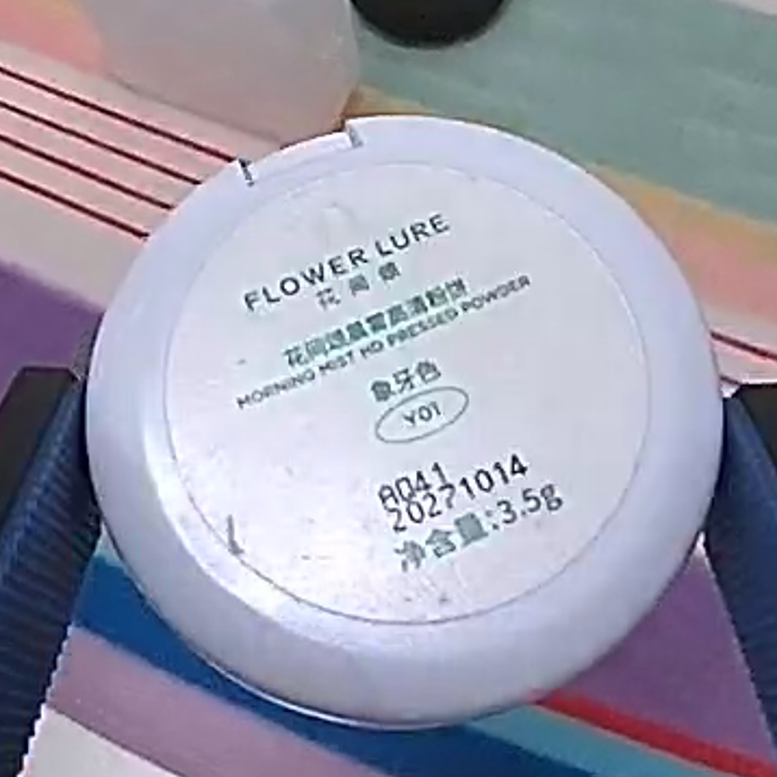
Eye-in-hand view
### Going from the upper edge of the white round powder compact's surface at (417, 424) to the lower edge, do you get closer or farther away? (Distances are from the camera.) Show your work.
Normal (right, down, forward): (-0.01, -0.32, -0.95)
Result: Closer

